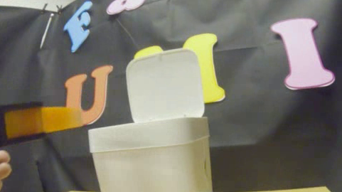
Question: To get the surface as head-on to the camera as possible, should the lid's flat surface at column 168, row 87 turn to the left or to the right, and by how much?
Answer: turn it to the right by 21°

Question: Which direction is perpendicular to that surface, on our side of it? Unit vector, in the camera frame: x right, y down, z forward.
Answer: (-0.35, -0.03, -0.94)

